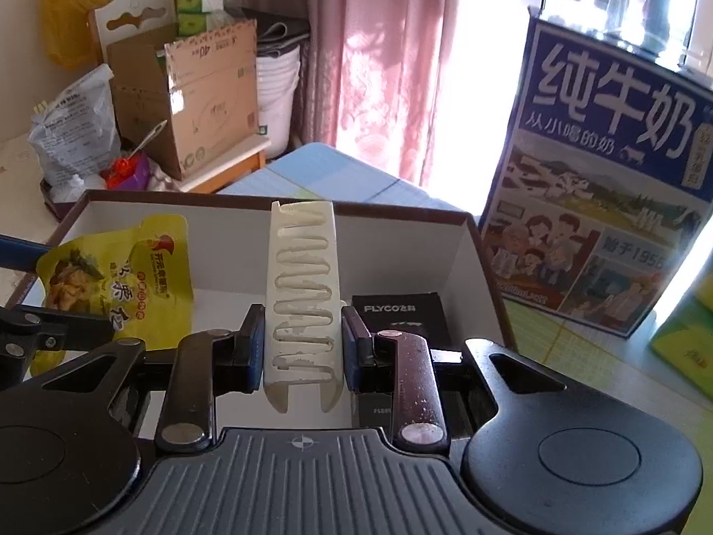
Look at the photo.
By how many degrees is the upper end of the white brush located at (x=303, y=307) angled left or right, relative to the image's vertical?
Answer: 0°
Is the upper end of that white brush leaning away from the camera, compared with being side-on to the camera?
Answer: Yes
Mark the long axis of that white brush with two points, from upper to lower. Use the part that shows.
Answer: (x=303, y=201) and (x=304, y=412)
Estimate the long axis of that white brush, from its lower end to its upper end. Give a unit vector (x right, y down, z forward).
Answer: [-0.08, -0.84, 0.54]
